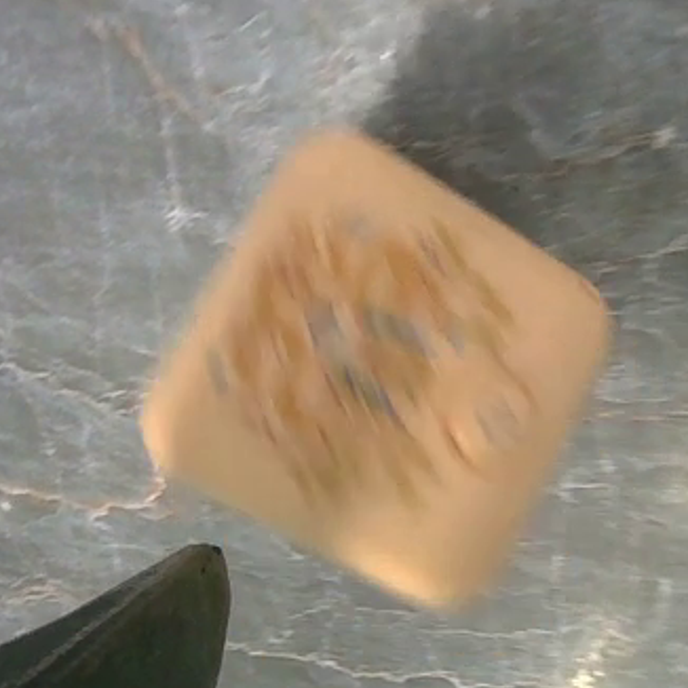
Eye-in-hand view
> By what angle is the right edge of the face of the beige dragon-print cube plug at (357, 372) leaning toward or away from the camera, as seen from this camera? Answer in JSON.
{"direction": "toward", "degrees": 1}
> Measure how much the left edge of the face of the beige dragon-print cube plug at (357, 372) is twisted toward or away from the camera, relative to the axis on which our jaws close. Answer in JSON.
{"direction": "toward", "degrees": 7}
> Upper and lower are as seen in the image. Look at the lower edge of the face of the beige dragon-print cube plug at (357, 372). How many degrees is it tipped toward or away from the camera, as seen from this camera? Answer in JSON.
{"direction": "toward", "degrees": 3}
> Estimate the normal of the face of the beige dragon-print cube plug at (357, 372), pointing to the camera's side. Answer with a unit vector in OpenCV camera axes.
(-0.04, -0.08, -1.00)
